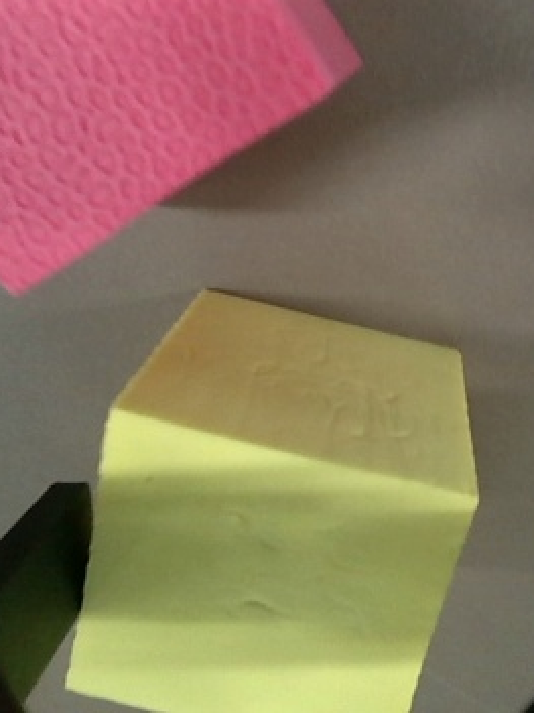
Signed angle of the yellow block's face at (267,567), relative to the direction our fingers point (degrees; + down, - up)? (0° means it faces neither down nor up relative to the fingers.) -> 10
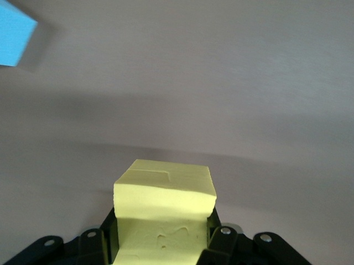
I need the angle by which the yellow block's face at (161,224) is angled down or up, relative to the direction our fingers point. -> Down by 2°.
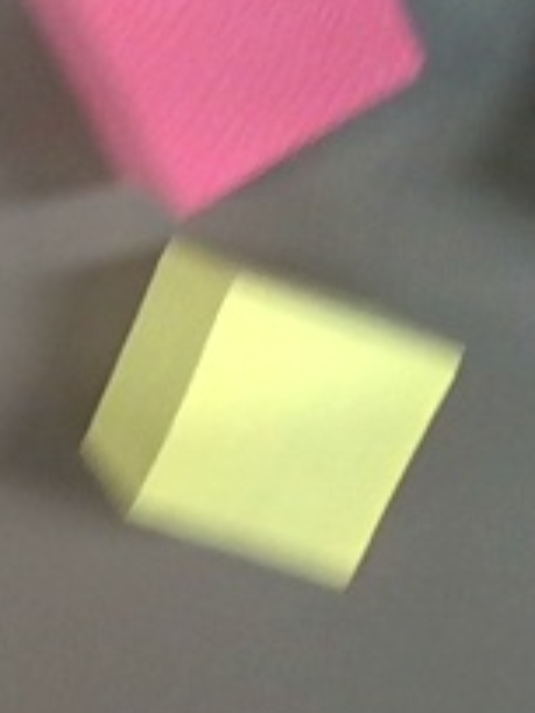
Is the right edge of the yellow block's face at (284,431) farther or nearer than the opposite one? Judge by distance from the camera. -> Farther.
